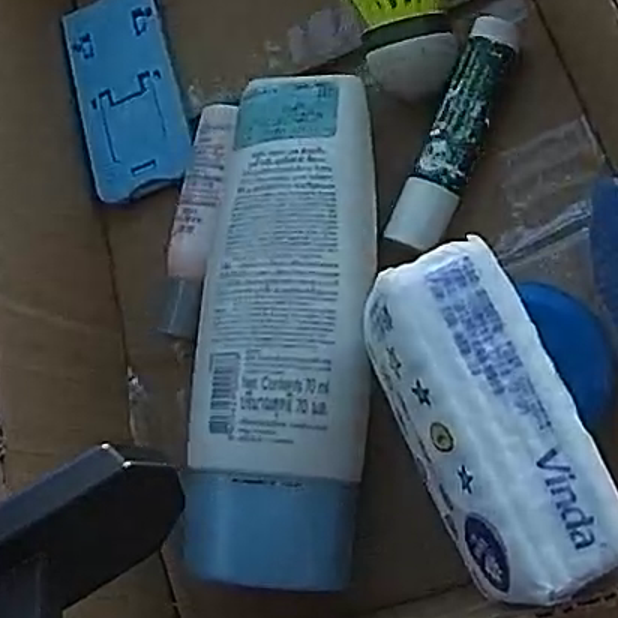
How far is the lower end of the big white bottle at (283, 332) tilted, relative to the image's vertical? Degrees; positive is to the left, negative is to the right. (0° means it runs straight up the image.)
6
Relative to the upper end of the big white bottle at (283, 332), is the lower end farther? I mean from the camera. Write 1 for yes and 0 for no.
0
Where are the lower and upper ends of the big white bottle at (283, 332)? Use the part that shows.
(256, 588) and (308, 73)
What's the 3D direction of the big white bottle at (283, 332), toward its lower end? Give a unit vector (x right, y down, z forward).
(-0.08, 0.98, -0.20)
